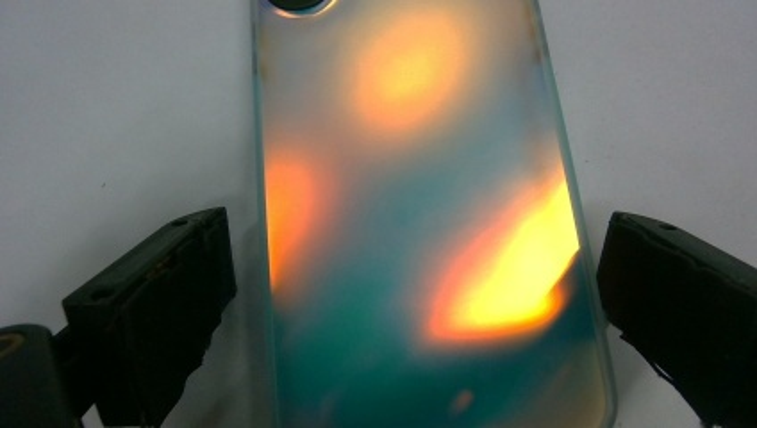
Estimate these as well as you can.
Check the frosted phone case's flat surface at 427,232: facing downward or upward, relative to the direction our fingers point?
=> upward
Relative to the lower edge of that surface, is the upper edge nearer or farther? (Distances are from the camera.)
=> farther
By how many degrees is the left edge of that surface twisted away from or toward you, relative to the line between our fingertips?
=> 0°
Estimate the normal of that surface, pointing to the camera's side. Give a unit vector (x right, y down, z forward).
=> x=0.01, y=-0.21, z=-0.98
